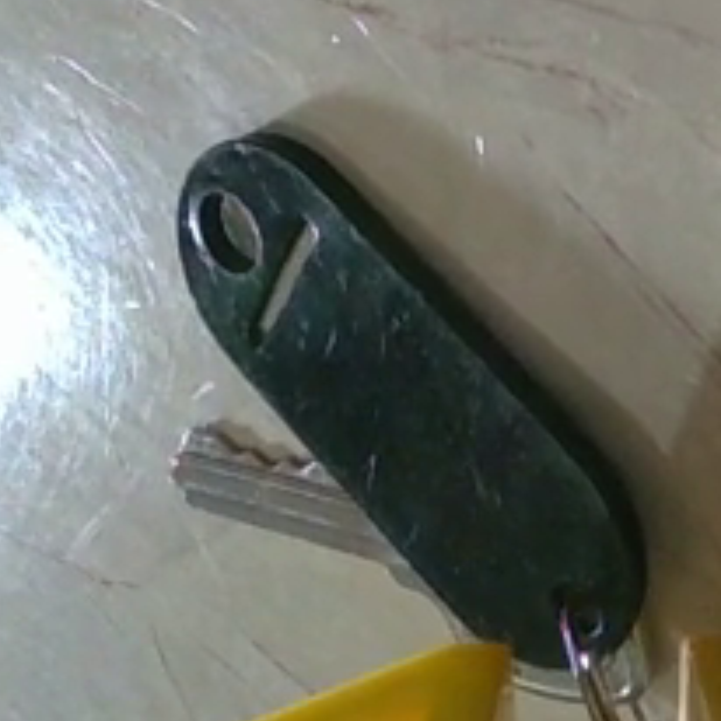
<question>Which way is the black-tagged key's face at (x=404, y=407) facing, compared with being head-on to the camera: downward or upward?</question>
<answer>down</answer>
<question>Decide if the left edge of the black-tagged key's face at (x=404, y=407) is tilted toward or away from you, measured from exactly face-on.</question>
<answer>away</answer>
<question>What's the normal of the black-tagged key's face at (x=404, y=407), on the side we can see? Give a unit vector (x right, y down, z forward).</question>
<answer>x=-0.66, y=0.39, z=-0.64</answer>
